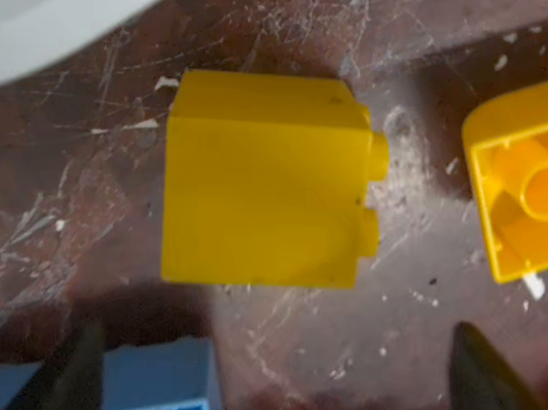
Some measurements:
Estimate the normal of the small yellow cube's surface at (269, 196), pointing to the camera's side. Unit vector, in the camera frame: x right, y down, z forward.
(0.07, 0.44, -0.89)

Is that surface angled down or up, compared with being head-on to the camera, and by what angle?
26 deg down

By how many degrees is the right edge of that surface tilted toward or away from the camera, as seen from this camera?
4 deg away

